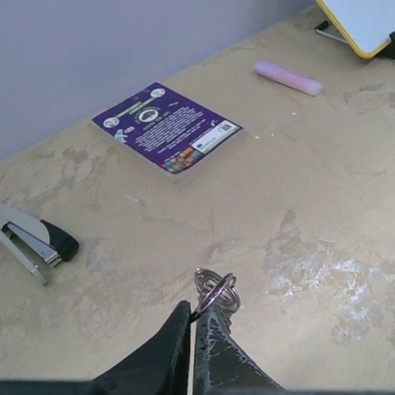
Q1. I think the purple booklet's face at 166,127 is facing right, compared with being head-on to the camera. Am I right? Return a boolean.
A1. False

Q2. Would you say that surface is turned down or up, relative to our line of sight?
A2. Up.

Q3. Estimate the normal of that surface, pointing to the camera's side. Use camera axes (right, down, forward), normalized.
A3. (-0.16, -0.67, -0.73)

